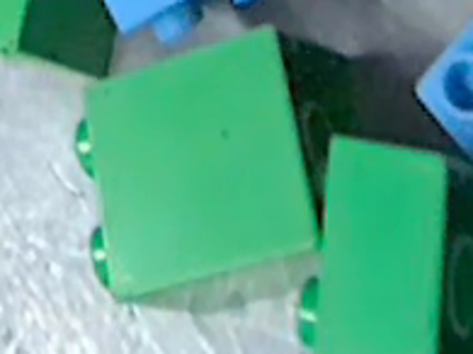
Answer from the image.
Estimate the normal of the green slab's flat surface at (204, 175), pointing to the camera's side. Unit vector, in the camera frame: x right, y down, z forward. [-0.45, -0.09, -0.89]
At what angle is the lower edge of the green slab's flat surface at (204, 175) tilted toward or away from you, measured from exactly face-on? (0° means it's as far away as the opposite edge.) toward me by 6 degrees
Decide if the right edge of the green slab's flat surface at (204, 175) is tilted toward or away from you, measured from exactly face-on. toward me
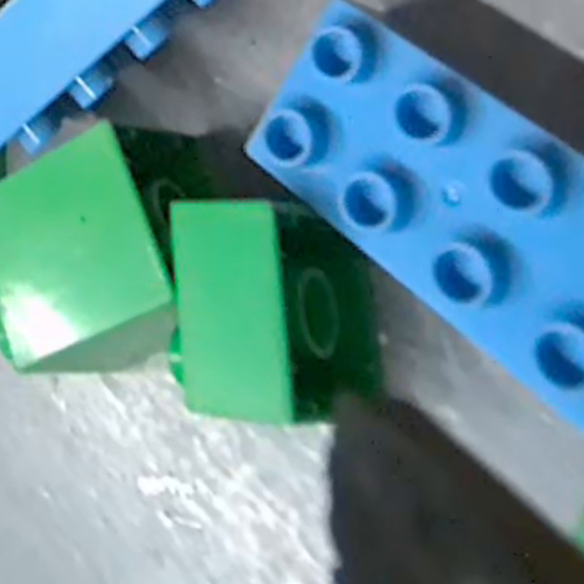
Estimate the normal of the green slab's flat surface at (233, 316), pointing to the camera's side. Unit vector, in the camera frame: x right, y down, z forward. [-0.43, 0.02, -0.90]
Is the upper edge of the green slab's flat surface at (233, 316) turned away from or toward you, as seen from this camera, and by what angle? toward me by 2 degrees
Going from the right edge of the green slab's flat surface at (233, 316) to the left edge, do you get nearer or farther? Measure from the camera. farther
